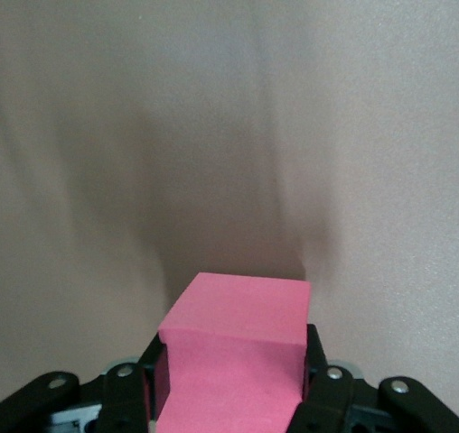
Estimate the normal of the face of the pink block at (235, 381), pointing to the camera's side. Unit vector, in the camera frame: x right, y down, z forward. x=-0.20, y=0.18, z=-0.96
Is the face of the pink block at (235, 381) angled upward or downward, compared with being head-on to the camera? Down.
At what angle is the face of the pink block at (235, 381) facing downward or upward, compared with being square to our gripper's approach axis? Down by 6 degrees.
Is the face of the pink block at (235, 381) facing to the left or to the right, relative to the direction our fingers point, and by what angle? Left by 6 degrees.
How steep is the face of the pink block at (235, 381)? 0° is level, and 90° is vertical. 5 degrees.
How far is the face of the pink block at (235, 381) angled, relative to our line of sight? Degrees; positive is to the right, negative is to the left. -12
